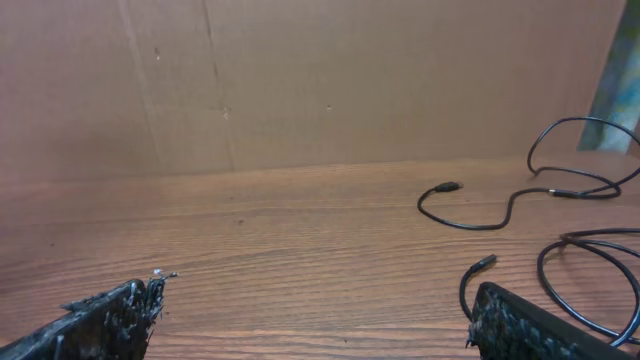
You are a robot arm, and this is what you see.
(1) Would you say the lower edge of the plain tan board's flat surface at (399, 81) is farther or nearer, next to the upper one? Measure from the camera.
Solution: Farther.
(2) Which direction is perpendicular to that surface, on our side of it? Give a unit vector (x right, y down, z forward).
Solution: [-0.02, 0.42, -0.91]
